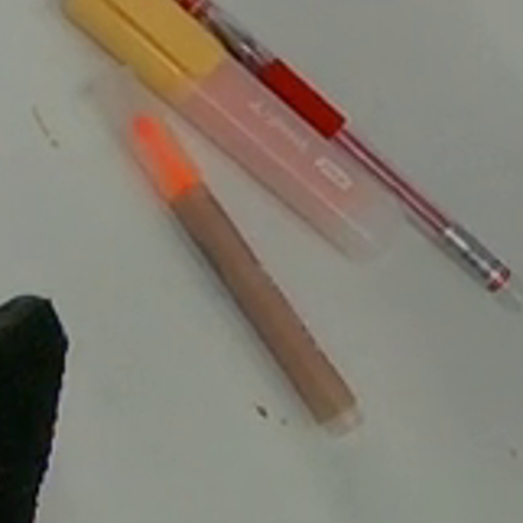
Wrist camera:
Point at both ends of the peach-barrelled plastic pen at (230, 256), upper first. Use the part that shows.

(110, 81) and (350, 429)

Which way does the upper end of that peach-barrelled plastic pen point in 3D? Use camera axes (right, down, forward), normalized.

(-0.57, -0.82, 0.09)

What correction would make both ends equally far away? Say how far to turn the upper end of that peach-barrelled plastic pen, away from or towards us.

turn it 6° towards us

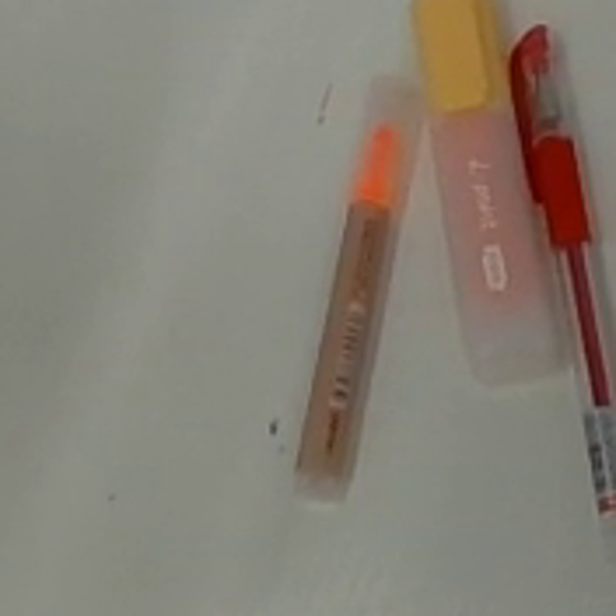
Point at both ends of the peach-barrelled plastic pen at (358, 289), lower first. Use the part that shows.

(319, 499) and (397, 79)

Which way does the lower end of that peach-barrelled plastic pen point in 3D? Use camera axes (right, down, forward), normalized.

(-0.18, 0.93, -0.31)

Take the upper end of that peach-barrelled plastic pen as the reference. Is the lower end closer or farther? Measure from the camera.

closer

